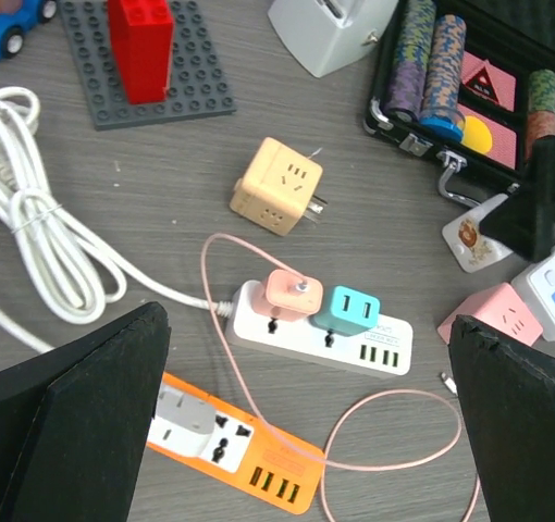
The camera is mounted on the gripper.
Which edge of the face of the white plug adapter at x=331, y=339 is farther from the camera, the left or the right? the right edge
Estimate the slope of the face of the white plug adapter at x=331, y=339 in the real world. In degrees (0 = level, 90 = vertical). 2 degrees
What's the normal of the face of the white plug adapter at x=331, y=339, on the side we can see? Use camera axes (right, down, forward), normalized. x=0.28, y=-0.27, z=-0.92
